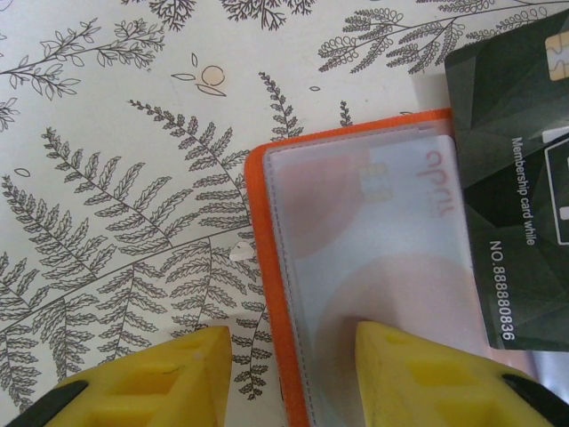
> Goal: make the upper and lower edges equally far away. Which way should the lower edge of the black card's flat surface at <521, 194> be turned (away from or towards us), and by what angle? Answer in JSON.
{"turn": "towards", "degrees": 1}
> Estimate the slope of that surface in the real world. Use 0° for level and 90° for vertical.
41 deg
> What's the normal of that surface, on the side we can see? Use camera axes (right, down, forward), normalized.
(-0.65, 0.06, -0.75)
